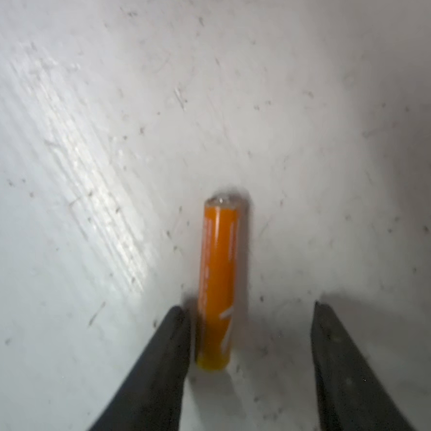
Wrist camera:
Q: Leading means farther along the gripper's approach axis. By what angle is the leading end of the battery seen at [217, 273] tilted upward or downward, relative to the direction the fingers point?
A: Upward by 65°
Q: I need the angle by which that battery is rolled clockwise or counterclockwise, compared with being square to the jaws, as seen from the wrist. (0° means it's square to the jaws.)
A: Clockwise by 5°
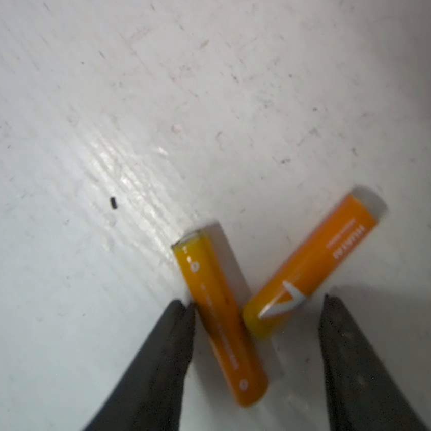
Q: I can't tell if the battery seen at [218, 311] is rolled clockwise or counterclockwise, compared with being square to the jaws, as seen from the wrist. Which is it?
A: Counterclockwise
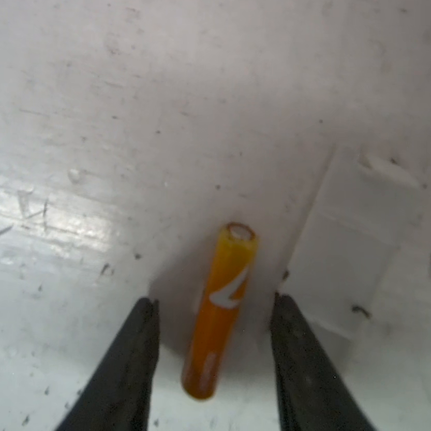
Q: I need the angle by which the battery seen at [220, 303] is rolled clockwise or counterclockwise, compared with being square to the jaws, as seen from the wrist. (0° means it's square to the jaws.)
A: Clockwise by 17°
